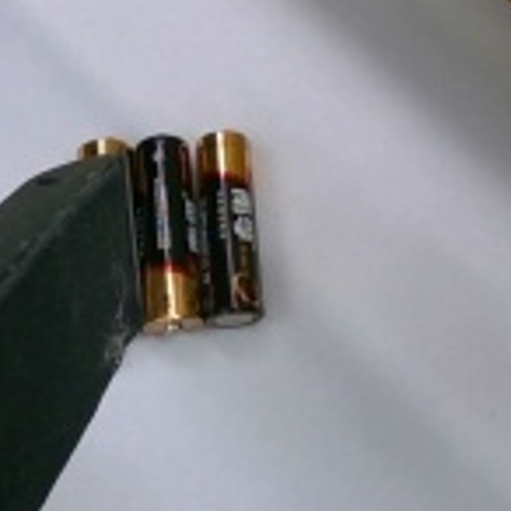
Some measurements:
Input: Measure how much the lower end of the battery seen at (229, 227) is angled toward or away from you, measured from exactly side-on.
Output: Toward me by 21°.
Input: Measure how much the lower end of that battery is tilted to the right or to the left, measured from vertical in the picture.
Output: To the right by 3°.
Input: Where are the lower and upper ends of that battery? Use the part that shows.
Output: (235, 325) and (223, 130)
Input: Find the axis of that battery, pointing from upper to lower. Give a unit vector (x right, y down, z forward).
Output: x=0.08, y=0.95, z=-0.31
